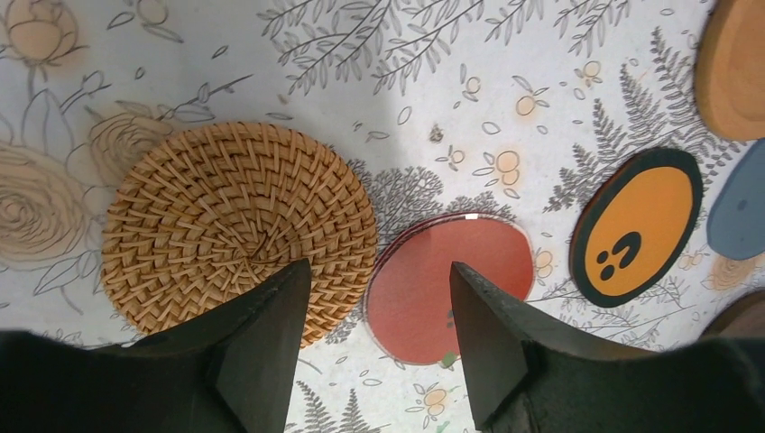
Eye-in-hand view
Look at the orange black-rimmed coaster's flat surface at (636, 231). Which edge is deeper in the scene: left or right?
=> right
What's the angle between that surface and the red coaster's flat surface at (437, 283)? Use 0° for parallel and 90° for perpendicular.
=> 1°
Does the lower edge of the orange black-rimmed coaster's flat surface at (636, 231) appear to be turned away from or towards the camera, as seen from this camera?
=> away
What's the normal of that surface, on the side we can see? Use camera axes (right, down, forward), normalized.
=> x=0.28, y=0.36, z=-0.89
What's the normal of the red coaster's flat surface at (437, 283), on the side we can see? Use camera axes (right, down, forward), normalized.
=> x=0.27, y=0.35, z=-0.90
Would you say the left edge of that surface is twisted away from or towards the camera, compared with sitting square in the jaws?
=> towards
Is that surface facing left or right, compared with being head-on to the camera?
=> right
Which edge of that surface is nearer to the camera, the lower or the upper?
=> upper
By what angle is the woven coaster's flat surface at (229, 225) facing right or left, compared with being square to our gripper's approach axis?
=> right by 15°
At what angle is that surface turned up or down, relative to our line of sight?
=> down by 21°
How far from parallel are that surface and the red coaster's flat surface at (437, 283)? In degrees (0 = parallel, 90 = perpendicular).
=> 3°
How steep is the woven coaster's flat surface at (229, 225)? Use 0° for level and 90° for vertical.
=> 4°
